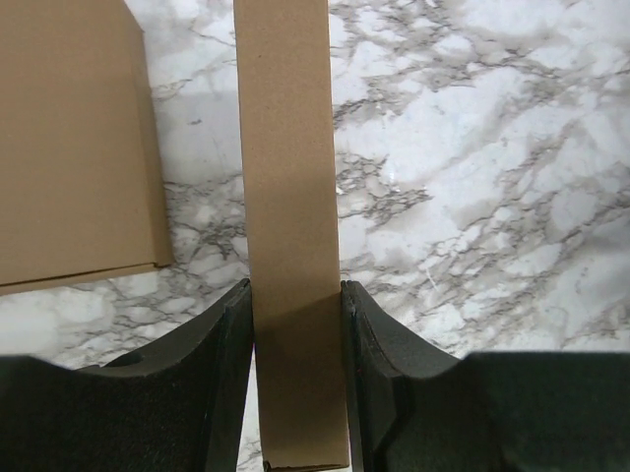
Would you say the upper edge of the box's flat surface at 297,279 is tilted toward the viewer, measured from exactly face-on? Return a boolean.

True

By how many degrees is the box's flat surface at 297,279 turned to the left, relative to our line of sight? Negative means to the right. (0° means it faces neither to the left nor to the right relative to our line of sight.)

3

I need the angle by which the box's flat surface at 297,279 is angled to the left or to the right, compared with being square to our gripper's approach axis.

0°

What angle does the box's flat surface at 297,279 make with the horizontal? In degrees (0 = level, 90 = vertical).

17°

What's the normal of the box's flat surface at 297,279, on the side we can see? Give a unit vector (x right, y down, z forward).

(-0.01, 0.10, -1.00)

